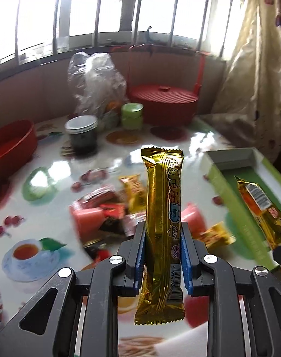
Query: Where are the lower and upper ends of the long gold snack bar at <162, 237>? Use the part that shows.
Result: <159, 325> and <164, 147>
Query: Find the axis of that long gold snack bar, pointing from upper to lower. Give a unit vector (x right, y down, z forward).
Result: (-0.07, 0.92, -0.39)
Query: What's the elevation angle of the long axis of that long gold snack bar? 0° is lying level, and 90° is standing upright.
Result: 22 degrees.
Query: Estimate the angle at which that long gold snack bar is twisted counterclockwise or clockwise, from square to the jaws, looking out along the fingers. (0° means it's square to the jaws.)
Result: 2 degrees clockwise.
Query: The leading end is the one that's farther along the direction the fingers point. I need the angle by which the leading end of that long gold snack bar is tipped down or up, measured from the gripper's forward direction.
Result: 53 degrees up.
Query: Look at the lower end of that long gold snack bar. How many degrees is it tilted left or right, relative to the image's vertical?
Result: 2 degrees left.
